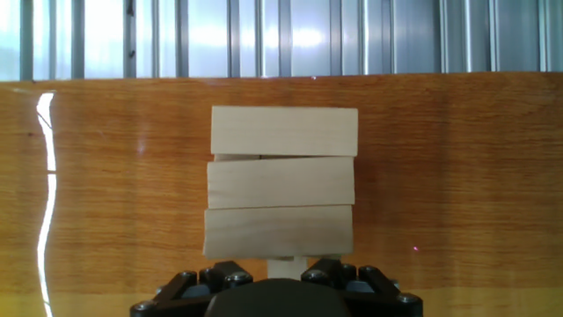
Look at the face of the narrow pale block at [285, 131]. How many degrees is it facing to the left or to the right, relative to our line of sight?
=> right by 2 deg
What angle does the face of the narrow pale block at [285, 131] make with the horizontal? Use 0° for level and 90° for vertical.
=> 4 deg
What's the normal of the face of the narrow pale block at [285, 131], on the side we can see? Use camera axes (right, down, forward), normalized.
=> (0.02, 0.03, -1.00)
